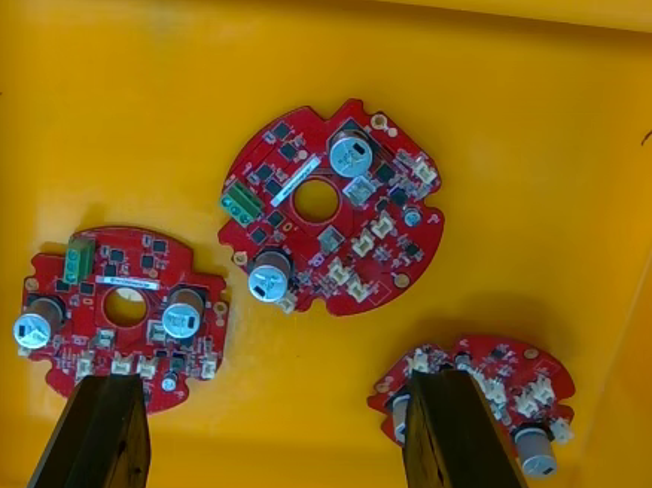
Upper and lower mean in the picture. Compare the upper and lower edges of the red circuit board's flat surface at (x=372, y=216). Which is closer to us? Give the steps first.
Normal (right, down, forward): [-0.06, 0.39, -0.92]
Result: The upper edge
